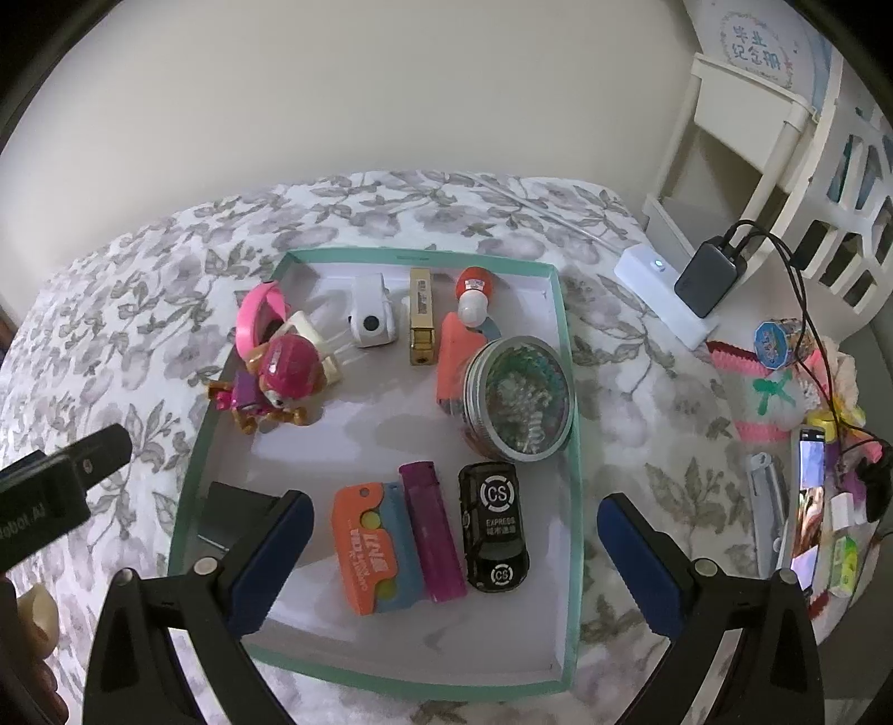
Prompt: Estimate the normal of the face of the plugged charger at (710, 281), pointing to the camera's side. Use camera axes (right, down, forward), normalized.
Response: [-0.83, 0.47, -0.31]

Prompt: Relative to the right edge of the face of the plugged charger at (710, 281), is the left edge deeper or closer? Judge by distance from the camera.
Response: deeper

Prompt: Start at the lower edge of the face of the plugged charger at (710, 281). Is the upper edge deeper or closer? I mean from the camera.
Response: closer

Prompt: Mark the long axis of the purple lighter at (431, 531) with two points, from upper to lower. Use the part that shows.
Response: (415, 462) and (449, 600)

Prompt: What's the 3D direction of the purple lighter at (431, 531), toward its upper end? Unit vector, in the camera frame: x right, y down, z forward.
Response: [-0.23, -0.82, 0.52]

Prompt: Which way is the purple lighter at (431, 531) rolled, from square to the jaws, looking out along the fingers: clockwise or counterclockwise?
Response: counterclockwise

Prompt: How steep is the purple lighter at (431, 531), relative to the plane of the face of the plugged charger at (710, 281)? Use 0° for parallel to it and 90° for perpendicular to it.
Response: 21°

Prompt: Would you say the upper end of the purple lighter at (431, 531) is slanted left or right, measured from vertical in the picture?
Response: left

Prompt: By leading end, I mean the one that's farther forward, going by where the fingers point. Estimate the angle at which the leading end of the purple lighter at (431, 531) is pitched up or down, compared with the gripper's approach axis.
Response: 48° up

